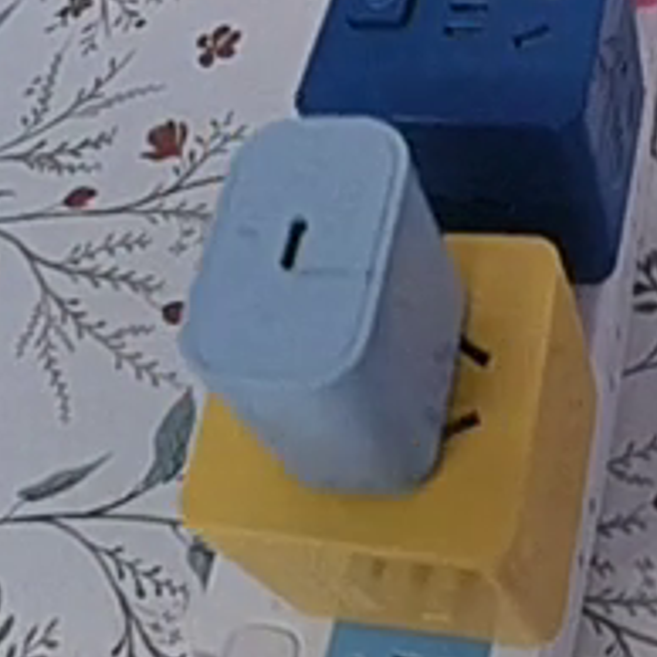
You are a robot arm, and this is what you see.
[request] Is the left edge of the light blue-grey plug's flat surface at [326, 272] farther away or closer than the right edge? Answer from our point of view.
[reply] farther away
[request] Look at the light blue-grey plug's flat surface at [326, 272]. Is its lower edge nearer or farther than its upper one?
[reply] nearer
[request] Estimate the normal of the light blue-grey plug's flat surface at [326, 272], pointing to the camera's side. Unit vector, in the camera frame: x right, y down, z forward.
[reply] [-0.32, -0.44, -0.84]
